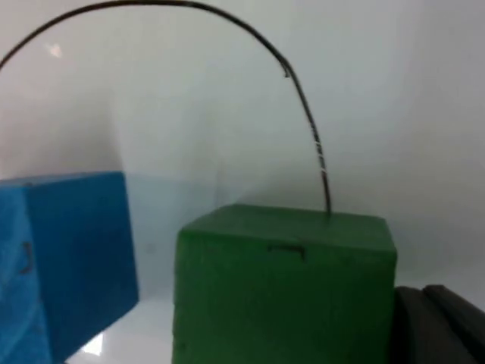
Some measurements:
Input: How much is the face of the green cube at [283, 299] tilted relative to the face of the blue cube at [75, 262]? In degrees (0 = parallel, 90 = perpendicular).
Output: 86°
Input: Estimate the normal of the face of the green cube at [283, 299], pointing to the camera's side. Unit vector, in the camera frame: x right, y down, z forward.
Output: [-0.19, 0.01, -0.98]
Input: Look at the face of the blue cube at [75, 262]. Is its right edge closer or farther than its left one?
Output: farther
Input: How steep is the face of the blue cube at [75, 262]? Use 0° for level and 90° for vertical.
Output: 89°
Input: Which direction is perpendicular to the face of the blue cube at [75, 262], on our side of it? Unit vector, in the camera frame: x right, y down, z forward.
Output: [0.96, -0.11, -0.27]
